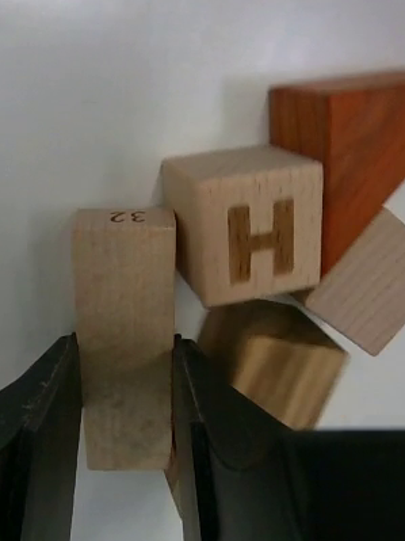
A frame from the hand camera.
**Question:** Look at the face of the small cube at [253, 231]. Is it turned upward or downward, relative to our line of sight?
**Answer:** down

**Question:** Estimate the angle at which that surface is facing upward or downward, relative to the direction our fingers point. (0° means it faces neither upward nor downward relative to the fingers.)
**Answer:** 28 deg up

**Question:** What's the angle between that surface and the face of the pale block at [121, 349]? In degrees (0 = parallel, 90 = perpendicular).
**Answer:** 5 deg

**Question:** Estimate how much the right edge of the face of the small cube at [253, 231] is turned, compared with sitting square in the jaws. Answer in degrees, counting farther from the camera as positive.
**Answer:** 7

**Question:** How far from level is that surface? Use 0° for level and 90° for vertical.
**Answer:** 5 deg

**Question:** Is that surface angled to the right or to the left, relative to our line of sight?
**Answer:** right

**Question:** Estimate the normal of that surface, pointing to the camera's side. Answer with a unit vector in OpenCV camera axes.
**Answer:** (0.22, 0.34, -0.91)

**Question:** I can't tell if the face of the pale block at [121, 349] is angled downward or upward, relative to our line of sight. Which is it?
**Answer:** down

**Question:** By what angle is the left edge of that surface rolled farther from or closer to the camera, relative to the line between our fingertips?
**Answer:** 3 deg closer

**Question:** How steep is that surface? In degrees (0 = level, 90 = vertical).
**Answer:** 9 deg

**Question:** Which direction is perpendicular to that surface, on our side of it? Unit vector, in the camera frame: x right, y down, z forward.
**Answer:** (0.15, 0.41, -0.90)

